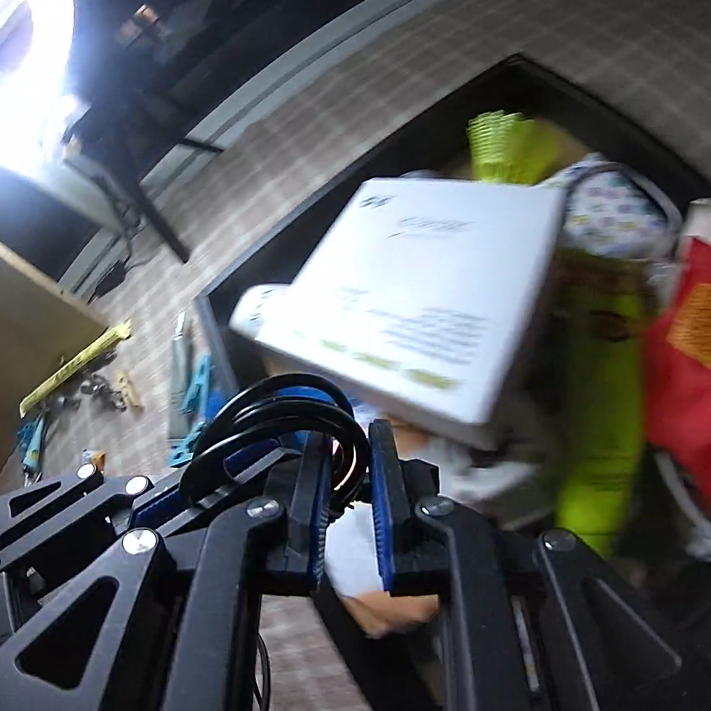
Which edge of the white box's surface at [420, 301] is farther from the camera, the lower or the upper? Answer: The upper edge
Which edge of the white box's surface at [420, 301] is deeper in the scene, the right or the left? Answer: The left edge
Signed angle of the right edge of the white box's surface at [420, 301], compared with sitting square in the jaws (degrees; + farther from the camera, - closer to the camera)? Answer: -26
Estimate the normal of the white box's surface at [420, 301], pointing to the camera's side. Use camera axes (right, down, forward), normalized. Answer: x=-0.41, y=-0.43, z=-0.80
